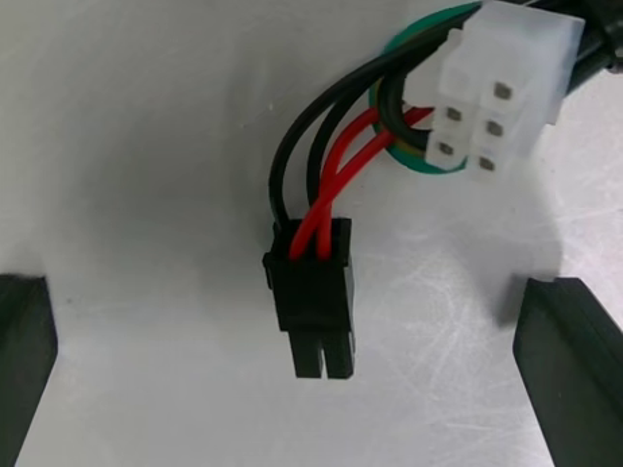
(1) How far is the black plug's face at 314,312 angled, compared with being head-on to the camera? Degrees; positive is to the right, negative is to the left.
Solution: -6
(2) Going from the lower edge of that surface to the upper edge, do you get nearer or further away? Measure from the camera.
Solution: nearer
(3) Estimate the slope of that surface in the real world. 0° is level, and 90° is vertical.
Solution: 9°
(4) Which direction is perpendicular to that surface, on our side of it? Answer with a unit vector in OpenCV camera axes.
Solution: [-0.08, 0.60, -0.79]
